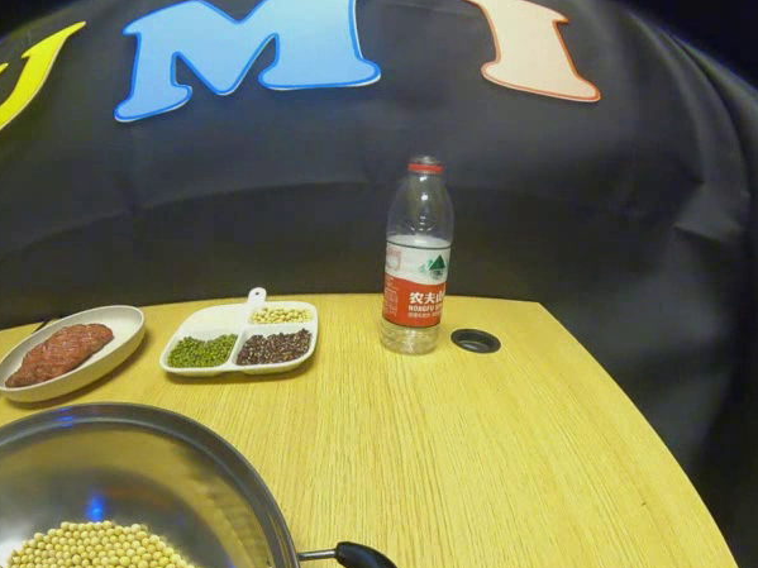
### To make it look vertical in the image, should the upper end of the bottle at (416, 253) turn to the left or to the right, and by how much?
Turn it 6 degrees to the left

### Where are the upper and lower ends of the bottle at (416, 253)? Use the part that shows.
(424, 155) and (404, 353)

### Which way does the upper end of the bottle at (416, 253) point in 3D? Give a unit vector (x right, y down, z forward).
[0.08, -0.98, -0.17]

